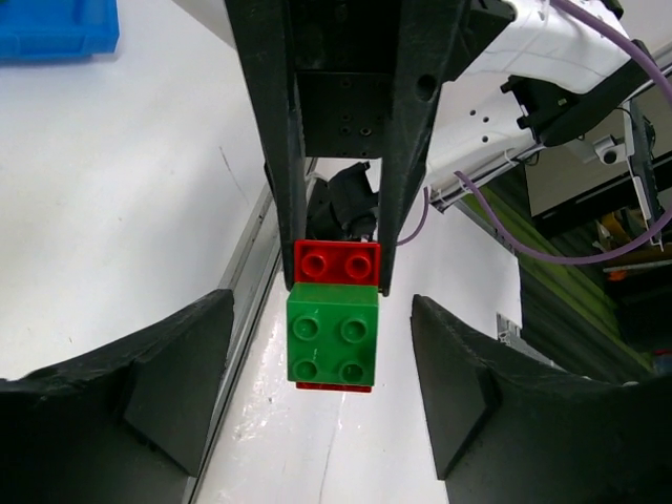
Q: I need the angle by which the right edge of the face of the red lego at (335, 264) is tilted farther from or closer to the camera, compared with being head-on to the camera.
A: closer by 4°
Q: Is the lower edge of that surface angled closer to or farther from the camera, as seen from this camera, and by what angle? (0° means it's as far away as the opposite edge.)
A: farther by 4°
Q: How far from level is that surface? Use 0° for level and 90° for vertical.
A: 51°
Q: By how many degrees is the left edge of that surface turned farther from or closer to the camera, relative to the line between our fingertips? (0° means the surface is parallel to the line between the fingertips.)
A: farther by 4°
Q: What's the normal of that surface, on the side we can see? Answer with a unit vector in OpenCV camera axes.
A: x=-0.07, y=0.05, z=-1.00
